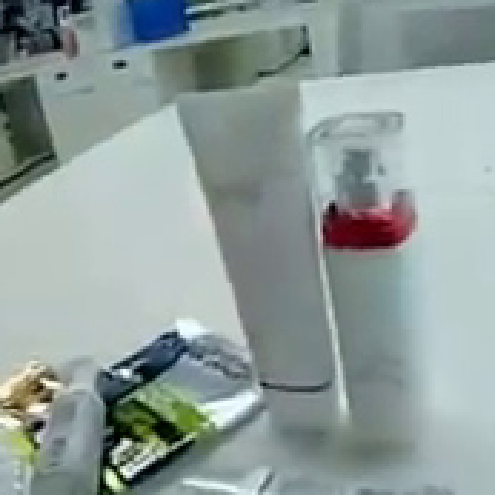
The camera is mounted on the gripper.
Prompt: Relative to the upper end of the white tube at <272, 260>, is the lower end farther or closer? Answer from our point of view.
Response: Farther.

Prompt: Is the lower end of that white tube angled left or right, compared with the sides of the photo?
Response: Right.

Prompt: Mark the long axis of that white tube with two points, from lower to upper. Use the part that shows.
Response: <316, 435> and <228, 84>

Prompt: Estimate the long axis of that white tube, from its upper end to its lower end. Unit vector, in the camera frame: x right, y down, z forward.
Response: x=0.24, y=0.90, z=0.37

